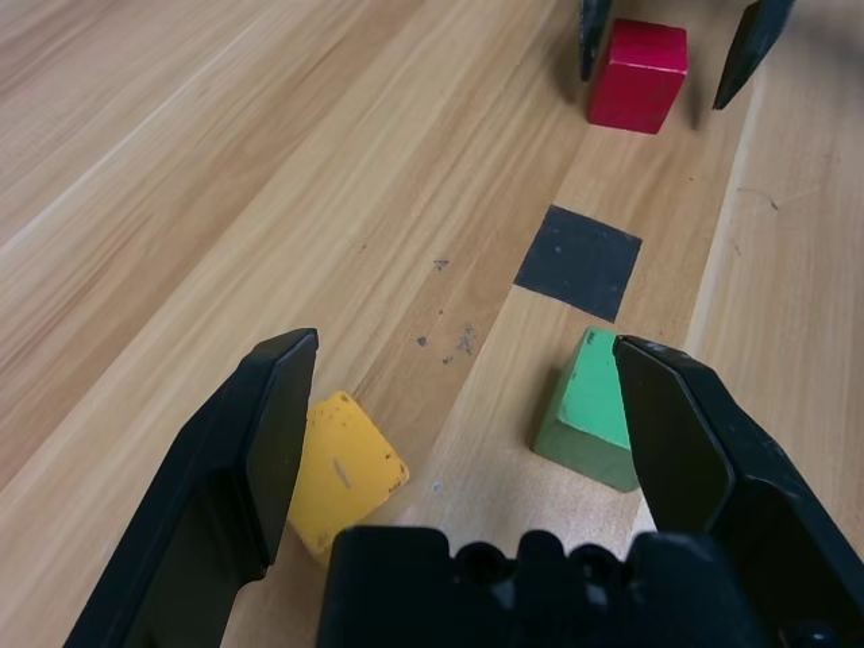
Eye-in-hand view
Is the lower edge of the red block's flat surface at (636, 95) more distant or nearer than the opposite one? More distant
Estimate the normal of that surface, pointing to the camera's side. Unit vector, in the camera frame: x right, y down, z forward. (-0.20, 0.85, -0.49)
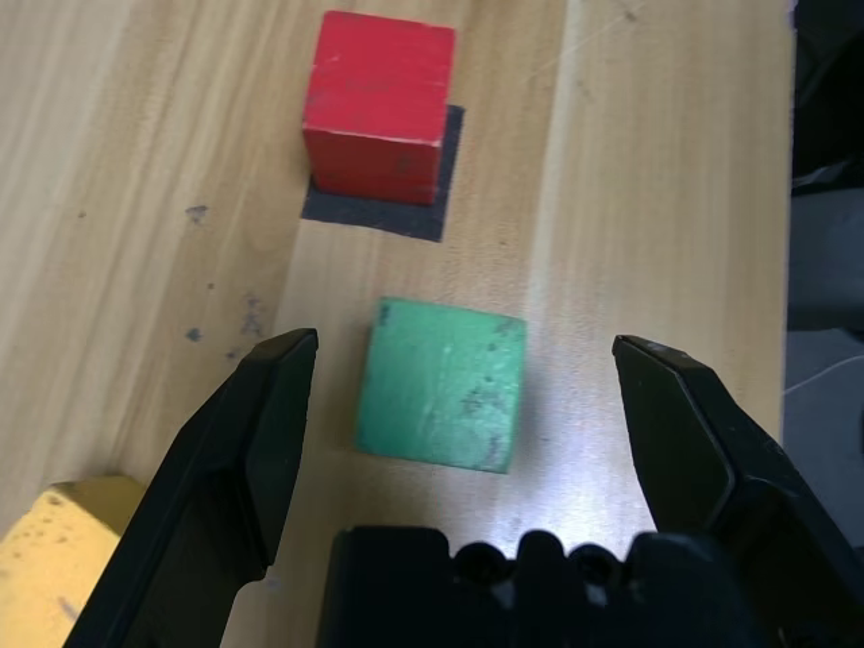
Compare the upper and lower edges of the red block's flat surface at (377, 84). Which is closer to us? Lower
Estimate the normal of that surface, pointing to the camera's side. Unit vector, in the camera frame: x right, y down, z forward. (0.01, -0.19, -0.98)
